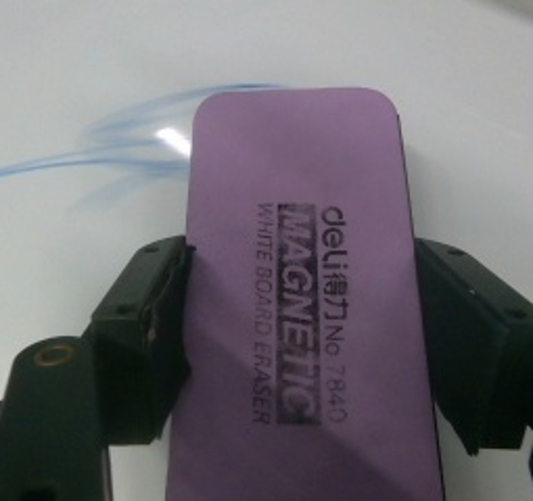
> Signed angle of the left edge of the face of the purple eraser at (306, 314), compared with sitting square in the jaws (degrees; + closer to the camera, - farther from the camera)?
-5
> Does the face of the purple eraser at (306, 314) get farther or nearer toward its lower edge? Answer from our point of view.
Nearer
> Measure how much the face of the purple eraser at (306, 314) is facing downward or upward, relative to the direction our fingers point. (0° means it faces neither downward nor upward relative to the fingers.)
Upward by 36°
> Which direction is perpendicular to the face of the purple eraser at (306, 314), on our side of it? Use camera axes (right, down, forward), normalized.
x=-0.05, y=-0.30, z=-0.95
